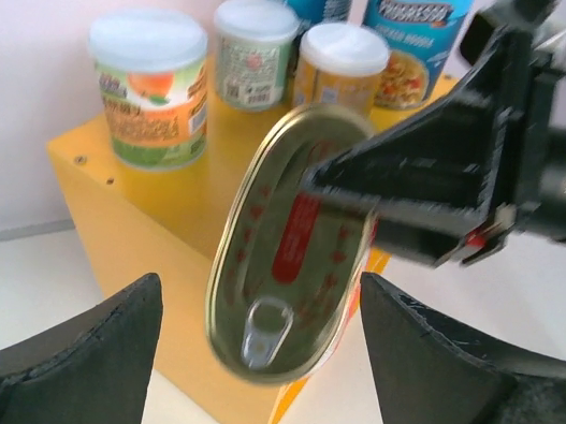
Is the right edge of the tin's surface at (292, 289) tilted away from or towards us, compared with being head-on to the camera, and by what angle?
towards us by 9°
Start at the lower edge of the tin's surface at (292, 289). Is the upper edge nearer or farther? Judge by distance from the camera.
farther
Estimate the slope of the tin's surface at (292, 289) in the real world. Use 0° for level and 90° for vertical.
25°
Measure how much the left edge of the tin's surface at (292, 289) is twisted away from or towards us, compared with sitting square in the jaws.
away from us by 12°
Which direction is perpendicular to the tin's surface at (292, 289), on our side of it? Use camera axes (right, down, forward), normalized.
[-0.18, -0.41, -0.89]
